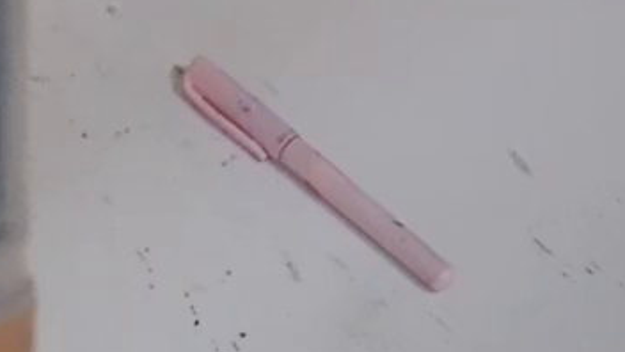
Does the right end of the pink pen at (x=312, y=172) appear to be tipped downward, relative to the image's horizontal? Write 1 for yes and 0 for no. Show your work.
Ends: right (x=448, y=280); left (x=182, y=69)
Result: 1
